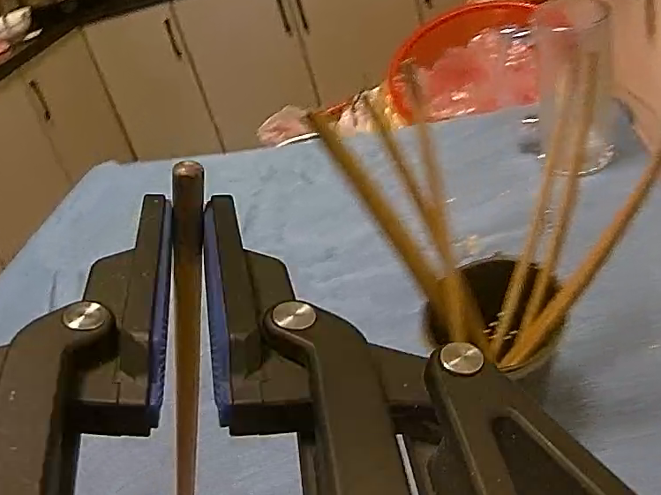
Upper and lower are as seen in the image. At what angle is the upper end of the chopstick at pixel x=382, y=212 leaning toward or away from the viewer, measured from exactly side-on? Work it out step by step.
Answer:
Ends: upper x=311, y=111; lower x=449, y=315
Axis, lower to upper (right, down, forward): (-0.53, -0.72, -0.44)
Result: 28 degrees toward the viewer.
